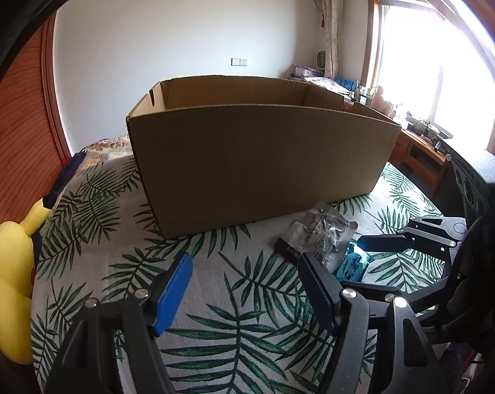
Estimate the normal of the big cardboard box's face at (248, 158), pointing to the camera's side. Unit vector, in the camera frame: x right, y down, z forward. (0.33, 0.67, -0.67)
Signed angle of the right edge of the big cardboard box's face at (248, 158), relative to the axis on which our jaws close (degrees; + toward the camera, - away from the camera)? -19
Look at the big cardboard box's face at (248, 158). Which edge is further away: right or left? the right edge
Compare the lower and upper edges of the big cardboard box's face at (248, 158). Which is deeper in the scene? the lower edge
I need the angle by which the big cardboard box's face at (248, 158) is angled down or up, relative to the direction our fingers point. down by 32 deg
